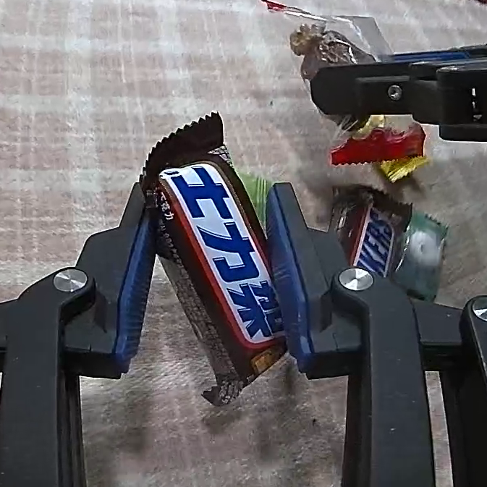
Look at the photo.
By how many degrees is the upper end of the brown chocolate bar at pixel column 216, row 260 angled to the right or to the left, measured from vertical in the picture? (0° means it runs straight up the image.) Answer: to the left by 18 degrees
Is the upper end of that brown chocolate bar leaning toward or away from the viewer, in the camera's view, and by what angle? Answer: toward the viewer by 2 degrees
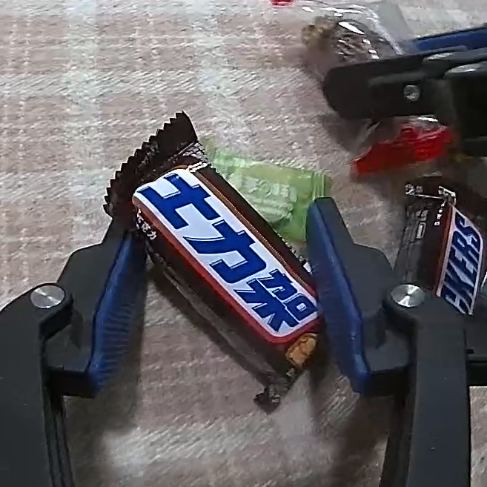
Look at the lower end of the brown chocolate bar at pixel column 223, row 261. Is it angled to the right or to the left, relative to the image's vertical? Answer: to the right
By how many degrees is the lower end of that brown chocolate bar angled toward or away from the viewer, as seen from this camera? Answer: toward the viewer by 2 degrees
